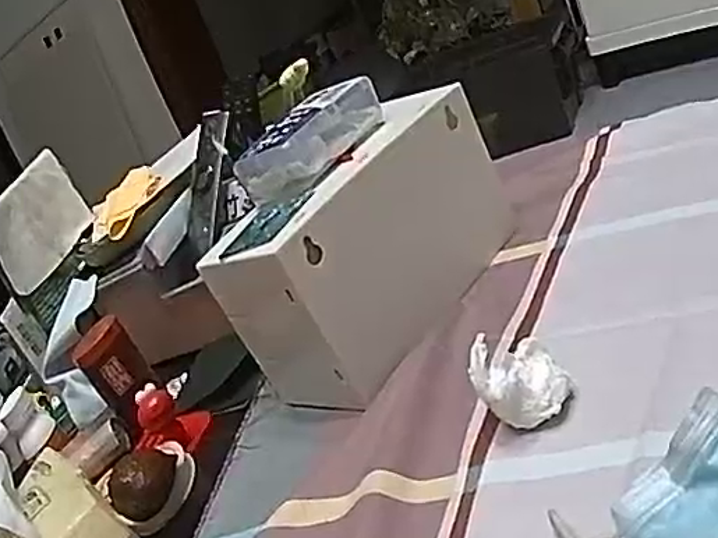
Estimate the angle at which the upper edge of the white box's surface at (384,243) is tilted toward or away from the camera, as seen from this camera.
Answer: Away from the camera by 4°.
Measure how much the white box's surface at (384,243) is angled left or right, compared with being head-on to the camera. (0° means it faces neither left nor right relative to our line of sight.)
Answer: Right by 42°.
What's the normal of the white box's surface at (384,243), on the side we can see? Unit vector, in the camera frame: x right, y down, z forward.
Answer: [0.65, -0.04, -0.76]
